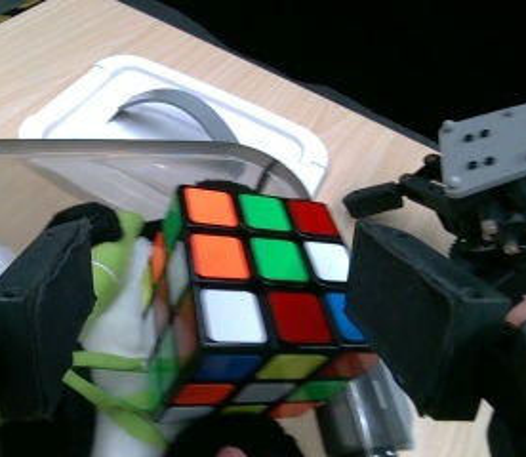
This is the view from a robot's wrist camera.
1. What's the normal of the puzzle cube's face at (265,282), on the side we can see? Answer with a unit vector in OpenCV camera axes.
[0.37, -0.63, -0.69]
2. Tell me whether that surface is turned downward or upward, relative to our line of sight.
Upward
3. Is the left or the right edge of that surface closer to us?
The left edge
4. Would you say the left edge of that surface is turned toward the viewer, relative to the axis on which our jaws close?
Yes
